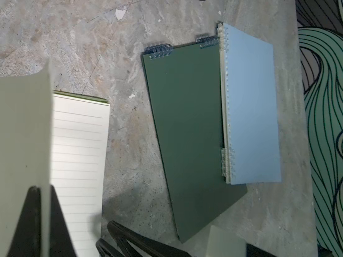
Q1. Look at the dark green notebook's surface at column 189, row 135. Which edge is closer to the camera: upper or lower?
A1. the upper edge

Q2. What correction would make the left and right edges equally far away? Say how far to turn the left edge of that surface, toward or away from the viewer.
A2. turn it 56 degrees away from the viewer

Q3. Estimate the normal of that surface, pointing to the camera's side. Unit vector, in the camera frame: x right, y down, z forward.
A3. x=0.79, y=0.08, z=-0.61

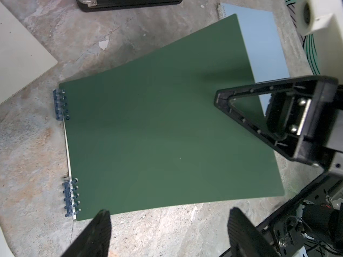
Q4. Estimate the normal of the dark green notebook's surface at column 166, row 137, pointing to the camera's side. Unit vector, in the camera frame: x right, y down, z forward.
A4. x=-0.37, y=-0.02, z=-0.93

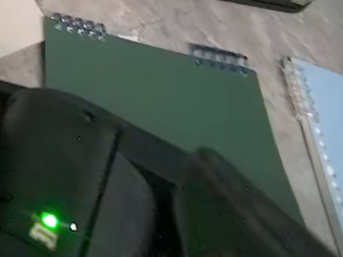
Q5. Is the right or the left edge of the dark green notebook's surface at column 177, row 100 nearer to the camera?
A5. the left edge

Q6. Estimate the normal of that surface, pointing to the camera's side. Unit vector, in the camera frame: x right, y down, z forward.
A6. x=0.51, y=-0.40, z=-0.76

